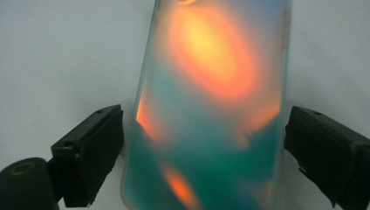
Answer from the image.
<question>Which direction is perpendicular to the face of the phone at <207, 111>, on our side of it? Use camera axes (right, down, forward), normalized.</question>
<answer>[0.01, -0.13, -0.99]</answer>
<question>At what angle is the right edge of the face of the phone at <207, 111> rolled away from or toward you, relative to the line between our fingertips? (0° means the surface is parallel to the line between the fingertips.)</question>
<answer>0°</answer>
